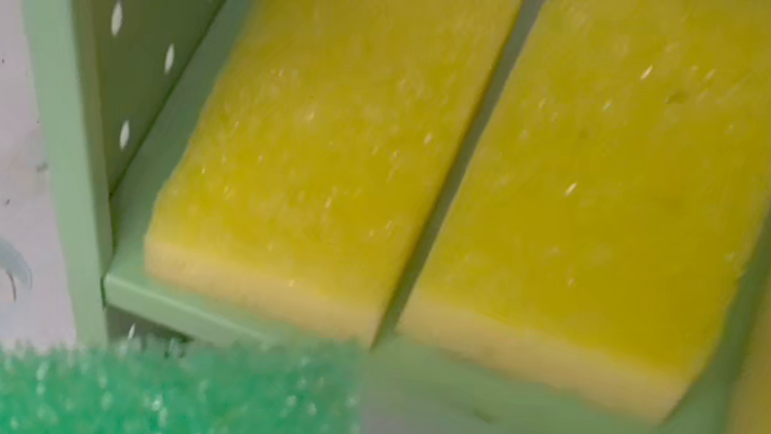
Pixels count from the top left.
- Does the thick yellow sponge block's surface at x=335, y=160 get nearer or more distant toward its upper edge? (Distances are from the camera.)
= more distant
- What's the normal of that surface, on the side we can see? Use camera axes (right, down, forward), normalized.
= [0.20, -0.67, -0.71]
